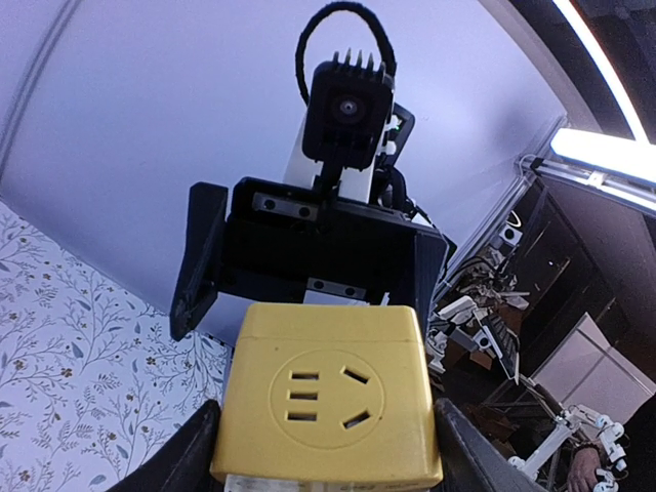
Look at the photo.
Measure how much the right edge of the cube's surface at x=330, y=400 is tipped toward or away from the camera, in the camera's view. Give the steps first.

Normal (right, down, forward): [0.02, -0.78, -0.62]
Result: away by 2°

